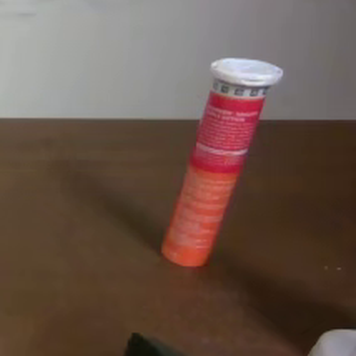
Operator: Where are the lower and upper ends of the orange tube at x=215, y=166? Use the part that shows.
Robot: x=179, y=264 and x=253, y=60
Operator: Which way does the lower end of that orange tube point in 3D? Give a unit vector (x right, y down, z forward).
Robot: x=-0.23, y=0.84, z=0.49
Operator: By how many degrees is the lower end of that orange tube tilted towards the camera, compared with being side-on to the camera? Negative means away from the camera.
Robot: -29
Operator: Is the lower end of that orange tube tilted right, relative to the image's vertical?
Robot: no
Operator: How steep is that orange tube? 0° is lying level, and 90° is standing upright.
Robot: 87 deg
